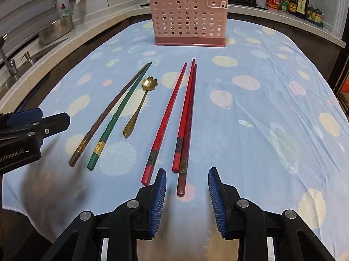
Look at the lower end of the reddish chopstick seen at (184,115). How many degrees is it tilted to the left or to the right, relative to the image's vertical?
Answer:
left by 10 degrees
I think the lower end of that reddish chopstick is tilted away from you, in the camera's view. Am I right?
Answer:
no
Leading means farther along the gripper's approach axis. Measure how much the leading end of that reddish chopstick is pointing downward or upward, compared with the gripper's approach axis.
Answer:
up by 38 degrees
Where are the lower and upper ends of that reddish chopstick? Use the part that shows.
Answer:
(174,172) and (194,58)
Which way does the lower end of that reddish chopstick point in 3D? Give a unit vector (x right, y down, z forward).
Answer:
x=-0.16, y=0.78, z=-0.61
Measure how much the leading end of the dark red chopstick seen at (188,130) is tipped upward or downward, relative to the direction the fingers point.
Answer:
up by 37 degrees
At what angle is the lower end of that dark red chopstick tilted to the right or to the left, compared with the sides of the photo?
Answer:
left by 7 degrees
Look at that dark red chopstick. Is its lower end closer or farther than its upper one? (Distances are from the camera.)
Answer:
closer
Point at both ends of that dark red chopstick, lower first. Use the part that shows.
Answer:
(180,196) and (196,64)
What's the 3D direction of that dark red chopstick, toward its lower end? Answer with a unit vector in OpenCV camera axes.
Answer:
x=-0.15, y=0.77, z=-0.62
